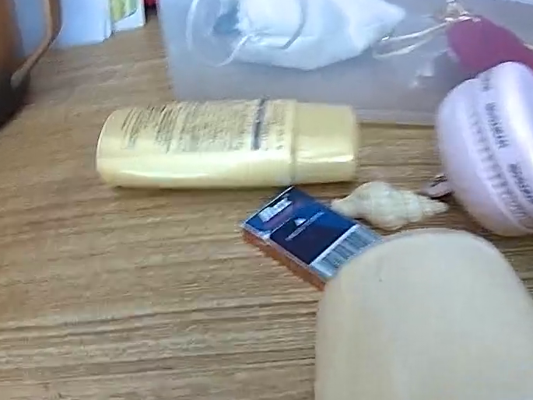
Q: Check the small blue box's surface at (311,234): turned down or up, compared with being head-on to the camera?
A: up
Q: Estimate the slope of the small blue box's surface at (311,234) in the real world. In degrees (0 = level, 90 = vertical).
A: 1 deg
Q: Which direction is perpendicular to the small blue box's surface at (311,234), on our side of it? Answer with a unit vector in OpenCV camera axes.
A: [-0.04, -0.73, -0.68]
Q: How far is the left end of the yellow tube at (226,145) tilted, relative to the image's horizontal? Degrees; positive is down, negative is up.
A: 2
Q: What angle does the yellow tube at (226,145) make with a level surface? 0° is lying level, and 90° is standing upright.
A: 0 deg
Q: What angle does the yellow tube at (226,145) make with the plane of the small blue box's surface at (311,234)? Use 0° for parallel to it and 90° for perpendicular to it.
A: 1 deg
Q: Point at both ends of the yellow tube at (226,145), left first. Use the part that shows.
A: (95,155) and (360,144)
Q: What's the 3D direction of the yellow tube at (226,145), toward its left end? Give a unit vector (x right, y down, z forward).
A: [-1.00, 0.02, 0.06]
